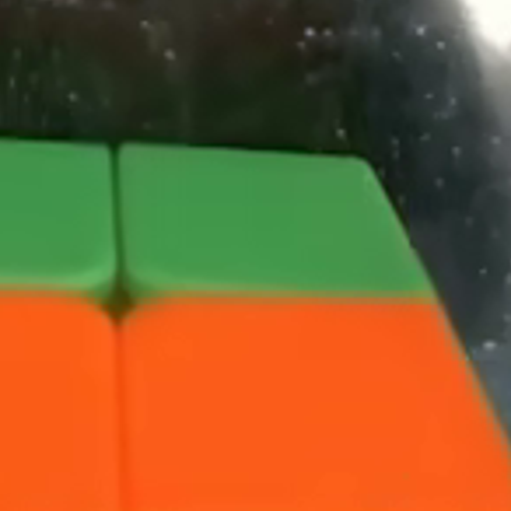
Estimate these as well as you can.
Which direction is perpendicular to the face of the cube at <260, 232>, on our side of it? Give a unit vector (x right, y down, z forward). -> [0.12, -0.86, -0.50]
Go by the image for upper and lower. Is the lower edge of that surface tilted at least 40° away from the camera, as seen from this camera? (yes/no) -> No.
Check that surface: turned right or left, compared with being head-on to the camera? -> Right.
